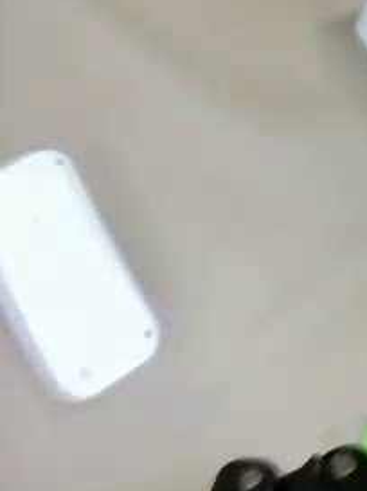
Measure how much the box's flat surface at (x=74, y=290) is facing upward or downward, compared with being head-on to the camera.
Upward by 11°.
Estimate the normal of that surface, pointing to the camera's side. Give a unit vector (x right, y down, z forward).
[0.11, -0.26, -0.96]
